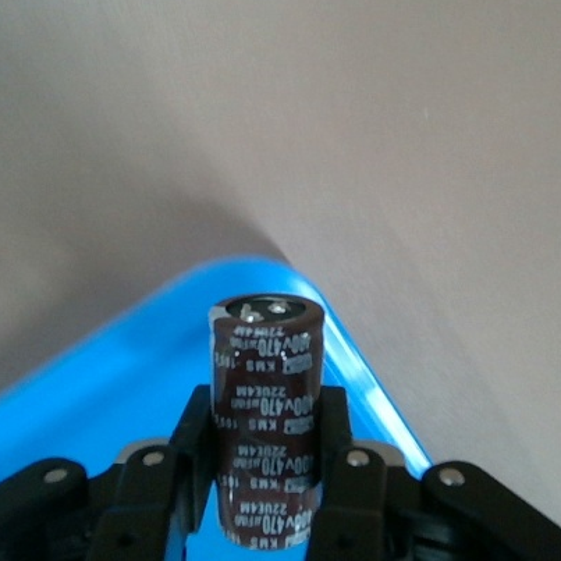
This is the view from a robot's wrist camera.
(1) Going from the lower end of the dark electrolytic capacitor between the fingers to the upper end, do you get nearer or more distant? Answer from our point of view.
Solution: nearer
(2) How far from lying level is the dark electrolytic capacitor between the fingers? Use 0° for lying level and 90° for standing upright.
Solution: 2 degrees
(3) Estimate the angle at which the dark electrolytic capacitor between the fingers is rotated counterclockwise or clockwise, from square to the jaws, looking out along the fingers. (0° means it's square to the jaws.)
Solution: clockwise by 4 degrees
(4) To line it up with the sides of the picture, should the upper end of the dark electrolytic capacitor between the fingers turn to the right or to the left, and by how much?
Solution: turn it to the left by 2 degrees
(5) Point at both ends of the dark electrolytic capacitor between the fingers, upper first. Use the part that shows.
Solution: (273, 294) and (263, 549)
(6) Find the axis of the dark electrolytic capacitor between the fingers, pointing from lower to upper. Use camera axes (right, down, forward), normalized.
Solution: x=0.04, y=-0.98, z=-0.18
